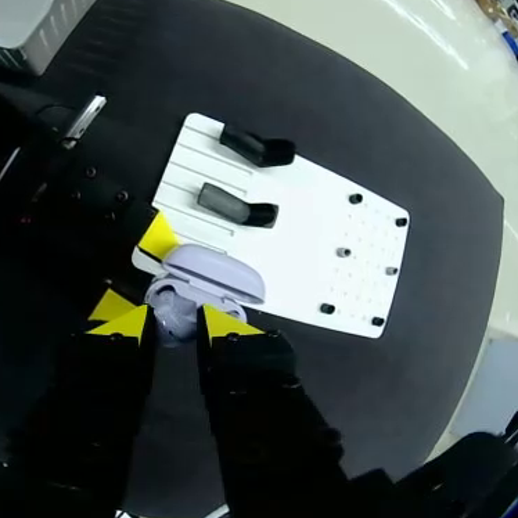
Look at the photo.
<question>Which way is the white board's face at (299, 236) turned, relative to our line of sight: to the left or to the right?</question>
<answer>Right.</answer>
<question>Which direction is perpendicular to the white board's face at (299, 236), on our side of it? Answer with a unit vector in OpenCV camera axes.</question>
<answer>[0.33, 0.02, -0.94]</answer>
